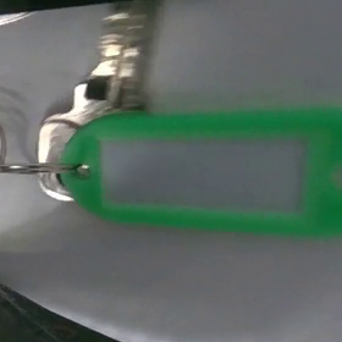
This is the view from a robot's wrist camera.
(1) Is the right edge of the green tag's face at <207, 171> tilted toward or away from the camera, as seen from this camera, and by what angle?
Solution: 14 deg toward.
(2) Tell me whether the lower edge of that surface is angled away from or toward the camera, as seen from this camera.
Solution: Away.
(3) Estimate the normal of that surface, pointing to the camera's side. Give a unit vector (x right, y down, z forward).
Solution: [-0.25, 0.45, -0.86]
